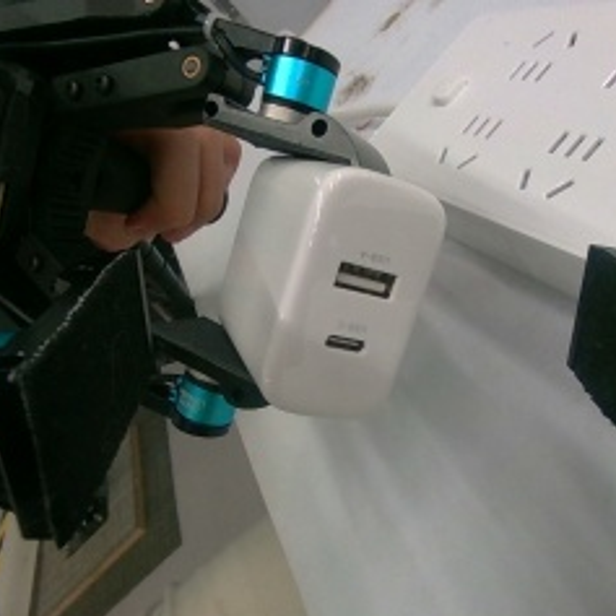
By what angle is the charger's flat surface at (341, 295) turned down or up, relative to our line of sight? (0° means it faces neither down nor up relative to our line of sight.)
Down by 16°
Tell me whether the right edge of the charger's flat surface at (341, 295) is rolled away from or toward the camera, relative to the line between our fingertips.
Away from the camera
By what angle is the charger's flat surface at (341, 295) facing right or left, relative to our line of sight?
Right by 13°
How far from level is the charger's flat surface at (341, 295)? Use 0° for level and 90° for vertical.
76°
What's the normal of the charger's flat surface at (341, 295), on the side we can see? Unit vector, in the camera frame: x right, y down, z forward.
[0.17, 0.30, -0.94]
